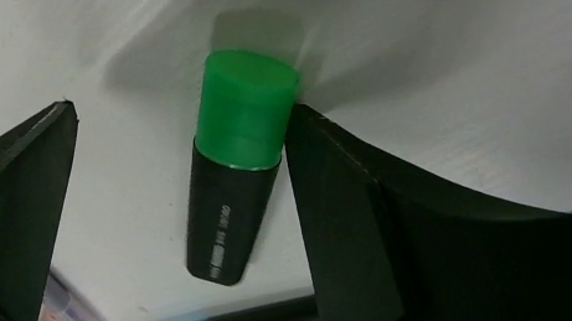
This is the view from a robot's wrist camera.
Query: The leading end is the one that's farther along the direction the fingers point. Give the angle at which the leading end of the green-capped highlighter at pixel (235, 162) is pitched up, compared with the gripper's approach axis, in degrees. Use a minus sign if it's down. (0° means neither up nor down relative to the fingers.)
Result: 73
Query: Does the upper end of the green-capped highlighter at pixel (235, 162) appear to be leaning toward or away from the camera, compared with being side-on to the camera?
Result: toward
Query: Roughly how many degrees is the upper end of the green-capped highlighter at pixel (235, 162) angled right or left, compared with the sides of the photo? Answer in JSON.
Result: {"direction": "right", "degrees": 10}
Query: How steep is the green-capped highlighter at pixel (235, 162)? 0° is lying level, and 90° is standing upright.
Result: 3 degrees
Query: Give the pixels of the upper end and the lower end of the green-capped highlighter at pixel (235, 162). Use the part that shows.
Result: (254, 52) and (213, 282)
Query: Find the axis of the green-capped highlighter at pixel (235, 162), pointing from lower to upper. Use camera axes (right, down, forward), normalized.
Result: [0.20, -0.71, -0.67]
